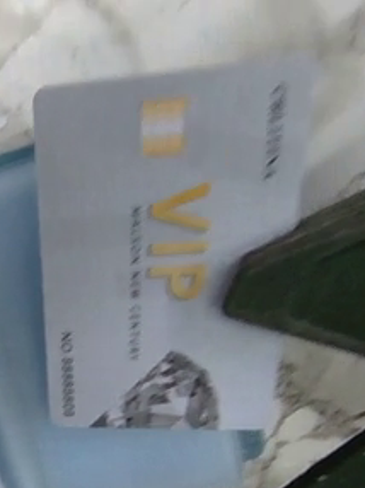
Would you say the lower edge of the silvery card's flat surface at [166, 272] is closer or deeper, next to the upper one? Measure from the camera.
Deeper
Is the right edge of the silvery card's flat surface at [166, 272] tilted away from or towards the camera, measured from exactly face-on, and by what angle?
3° away from the camera
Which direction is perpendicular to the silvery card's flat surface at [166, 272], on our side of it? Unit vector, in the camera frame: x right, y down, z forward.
(0.07, 0.34, -0.94)
